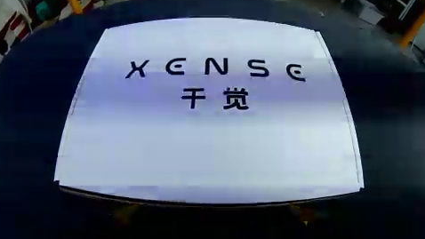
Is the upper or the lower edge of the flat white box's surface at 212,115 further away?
the upper edge
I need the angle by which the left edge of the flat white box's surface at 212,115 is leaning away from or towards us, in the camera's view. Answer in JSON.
{"direction": "none", "degrees": 0}
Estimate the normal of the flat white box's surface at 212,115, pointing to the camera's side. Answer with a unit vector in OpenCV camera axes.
(-0.01, -0.44, -0.90)
